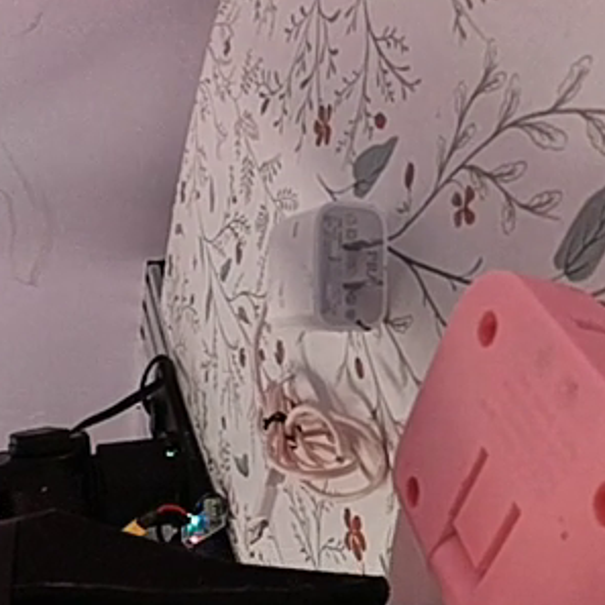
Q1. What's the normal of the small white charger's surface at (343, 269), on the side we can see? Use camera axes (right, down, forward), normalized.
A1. x=0.42, y=-0.02, z=-0.91

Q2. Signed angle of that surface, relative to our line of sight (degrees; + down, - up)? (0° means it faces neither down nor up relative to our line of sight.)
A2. -4

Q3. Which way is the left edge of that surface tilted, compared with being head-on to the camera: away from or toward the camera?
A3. Toward the camera.

